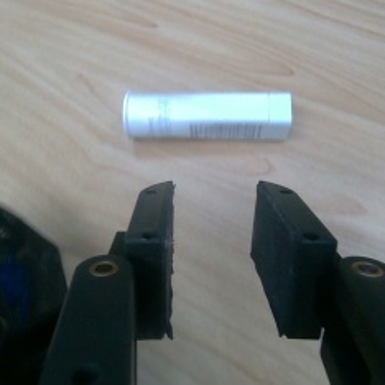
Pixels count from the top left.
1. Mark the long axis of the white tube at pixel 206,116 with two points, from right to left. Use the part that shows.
292,116 and 122,116
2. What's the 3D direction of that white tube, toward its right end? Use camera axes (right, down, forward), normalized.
(1.00, 0.02, -0.06)
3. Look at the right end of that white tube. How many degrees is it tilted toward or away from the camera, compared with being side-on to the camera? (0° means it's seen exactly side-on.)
2 deg toward the camera
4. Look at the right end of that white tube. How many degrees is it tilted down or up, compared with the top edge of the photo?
0 deg
